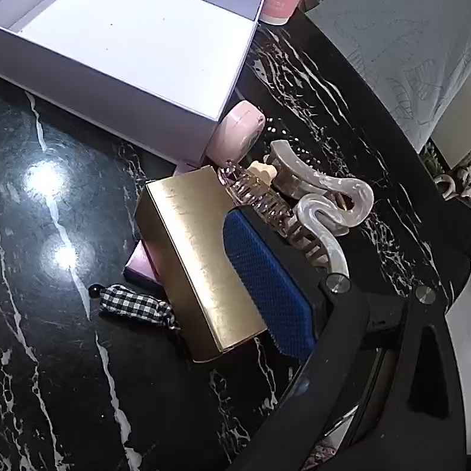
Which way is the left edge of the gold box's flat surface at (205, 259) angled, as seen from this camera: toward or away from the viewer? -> toward
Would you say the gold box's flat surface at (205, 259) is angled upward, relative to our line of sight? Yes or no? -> yes
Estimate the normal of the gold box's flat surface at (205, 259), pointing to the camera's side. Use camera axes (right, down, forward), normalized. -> x=0.38, y=-0.42, z=-0.83
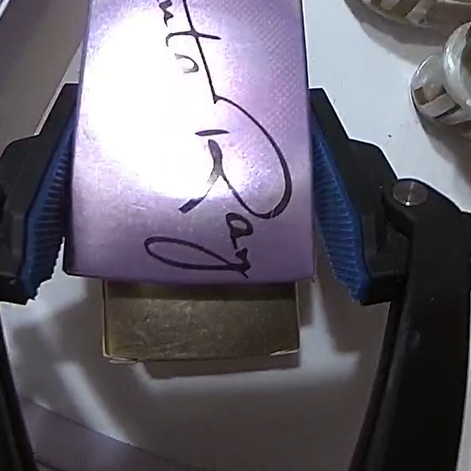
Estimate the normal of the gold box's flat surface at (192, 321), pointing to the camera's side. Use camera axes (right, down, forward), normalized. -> x=0.05, y=0.02, z=-1.00
